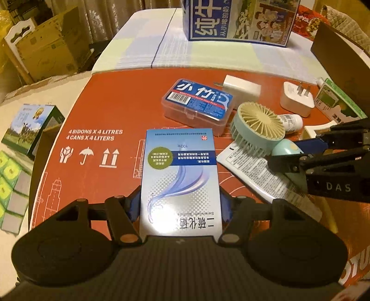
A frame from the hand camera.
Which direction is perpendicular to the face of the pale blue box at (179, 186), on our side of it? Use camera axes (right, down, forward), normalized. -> x=0.00, y=-0.48, z=-0.88
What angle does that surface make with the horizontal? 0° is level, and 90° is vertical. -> 0°.
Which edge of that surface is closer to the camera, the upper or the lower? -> Lower.
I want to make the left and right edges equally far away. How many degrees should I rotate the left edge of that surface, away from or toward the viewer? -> Turn it 2° toward the viewer.
